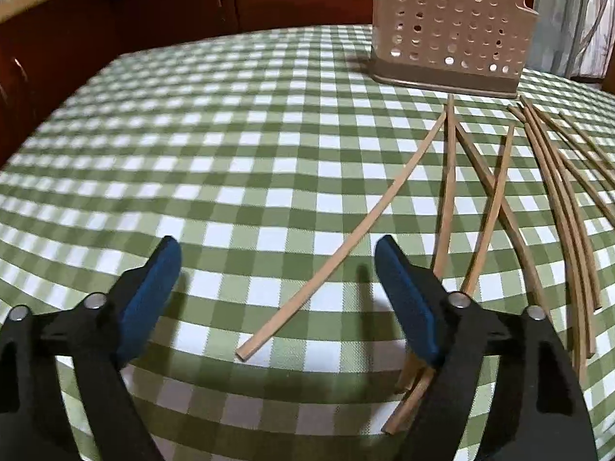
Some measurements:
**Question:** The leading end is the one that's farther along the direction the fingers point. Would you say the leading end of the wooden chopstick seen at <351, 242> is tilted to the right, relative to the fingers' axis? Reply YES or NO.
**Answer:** YES

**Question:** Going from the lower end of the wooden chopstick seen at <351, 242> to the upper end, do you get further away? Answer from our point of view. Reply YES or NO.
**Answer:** YES

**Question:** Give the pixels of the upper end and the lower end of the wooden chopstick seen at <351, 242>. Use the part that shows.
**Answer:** <446, 112> and <239, 357>

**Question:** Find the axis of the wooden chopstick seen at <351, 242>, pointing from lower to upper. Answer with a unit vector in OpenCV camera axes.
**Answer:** x=0.63, y=-0.63, z=0.46

